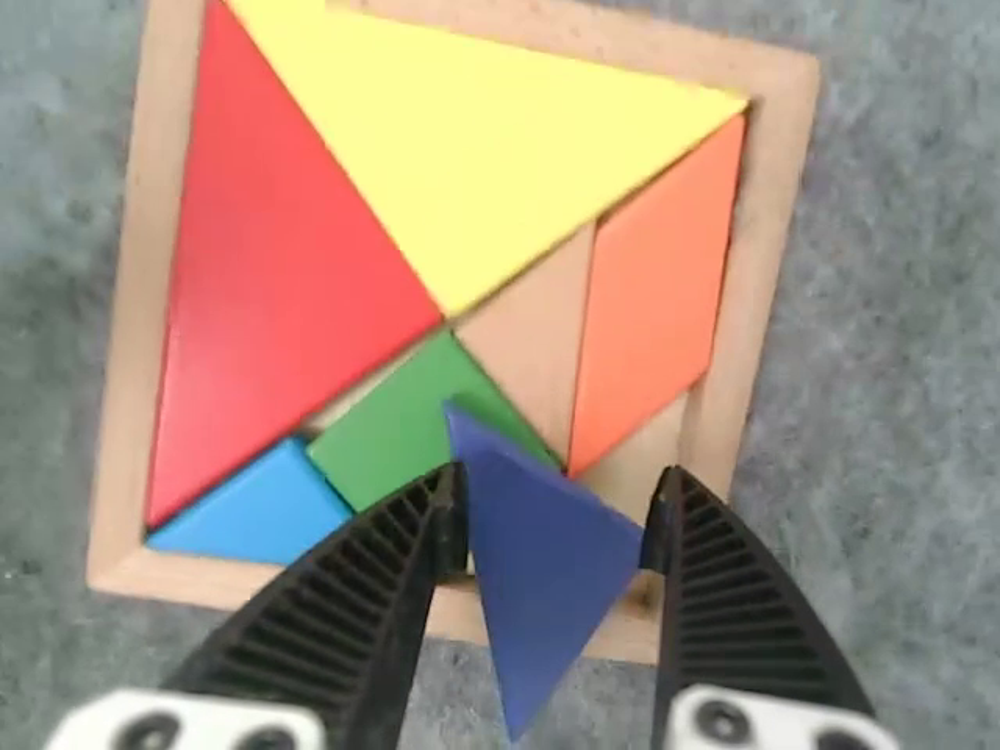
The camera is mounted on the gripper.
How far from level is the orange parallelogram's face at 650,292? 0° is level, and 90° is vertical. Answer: 3 deg
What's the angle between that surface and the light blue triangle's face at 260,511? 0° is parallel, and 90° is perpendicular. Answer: 5 deg
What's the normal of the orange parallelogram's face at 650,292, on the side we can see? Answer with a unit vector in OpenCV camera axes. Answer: (0.06, 0.08, -1.00)
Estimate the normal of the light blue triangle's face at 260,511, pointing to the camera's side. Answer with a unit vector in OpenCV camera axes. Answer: (0.04, 0.16, -0.99)
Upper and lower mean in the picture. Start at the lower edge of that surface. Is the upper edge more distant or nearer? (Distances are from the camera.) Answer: Nearer
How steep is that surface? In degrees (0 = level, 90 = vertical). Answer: 4 deg
